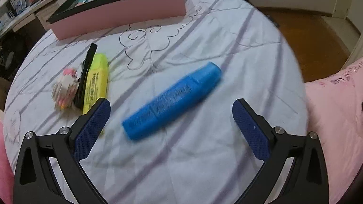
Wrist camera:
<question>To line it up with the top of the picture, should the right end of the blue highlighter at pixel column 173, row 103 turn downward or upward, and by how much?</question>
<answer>turn it down by 35°</answer>
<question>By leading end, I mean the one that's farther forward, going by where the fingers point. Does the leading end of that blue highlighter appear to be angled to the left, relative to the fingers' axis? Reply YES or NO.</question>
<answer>NO</answer>
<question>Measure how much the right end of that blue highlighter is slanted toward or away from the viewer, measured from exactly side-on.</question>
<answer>away by 7°</answer>
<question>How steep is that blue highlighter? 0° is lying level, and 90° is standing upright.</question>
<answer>3°</answer>
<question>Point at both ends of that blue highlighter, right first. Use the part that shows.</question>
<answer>column 219, row 68 and column 125, row 134</answer>
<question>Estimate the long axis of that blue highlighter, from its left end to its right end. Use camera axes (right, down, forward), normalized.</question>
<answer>(0.80, -0.58, 0.15)</answer>
